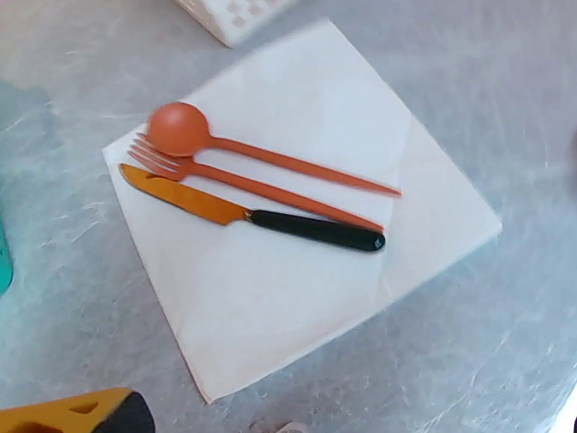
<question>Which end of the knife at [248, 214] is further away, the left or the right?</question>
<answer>the left end</answer>
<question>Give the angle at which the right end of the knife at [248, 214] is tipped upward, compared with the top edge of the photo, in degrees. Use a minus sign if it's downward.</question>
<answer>-14</answer>
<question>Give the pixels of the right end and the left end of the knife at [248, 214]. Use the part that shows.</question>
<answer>[384, 247] and [116, 178]</answer>
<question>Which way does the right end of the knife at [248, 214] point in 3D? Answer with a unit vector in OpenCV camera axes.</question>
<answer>(0.91, 0.22, -0.34)</answer>
